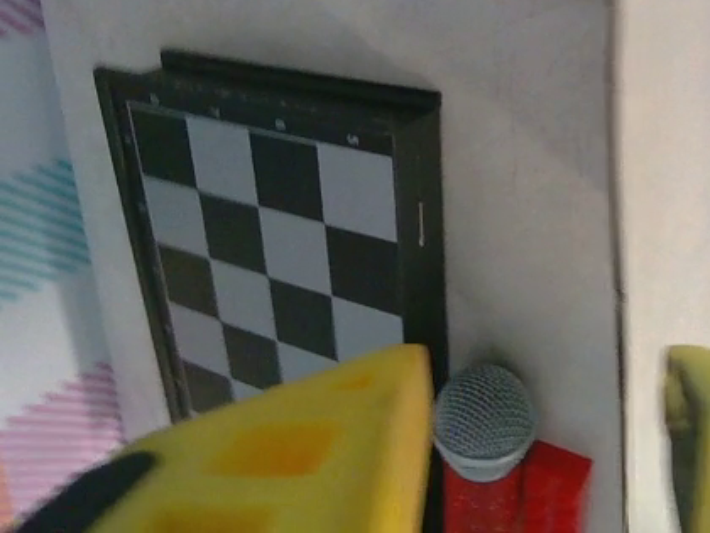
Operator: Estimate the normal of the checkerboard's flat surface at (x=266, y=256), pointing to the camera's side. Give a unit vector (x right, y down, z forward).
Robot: [-0.58, 0.47, -0.66]
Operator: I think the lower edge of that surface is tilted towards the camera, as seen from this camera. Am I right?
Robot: Nope
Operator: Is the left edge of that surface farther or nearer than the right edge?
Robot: Farther
